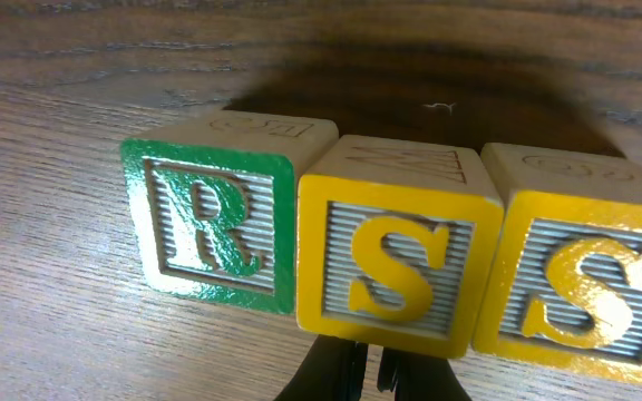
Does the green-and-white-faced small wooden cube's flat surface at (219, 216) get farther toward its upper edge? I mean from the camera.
No.

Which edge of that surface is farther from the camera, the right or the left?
Left.

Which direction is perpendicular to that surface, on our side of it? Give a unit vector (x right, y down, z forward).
[-0.25, 0.38, -0.89]

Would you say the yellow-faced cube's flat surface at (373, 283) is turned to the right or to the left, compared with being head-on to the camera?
Left.

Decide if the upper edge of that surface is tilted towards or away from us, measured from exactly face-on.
Towards.

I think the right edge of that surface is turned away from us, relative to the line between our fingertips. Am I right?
No.

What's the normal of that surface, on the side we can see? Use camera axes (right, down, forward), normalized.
[-0.27, 0.38, -0.89]

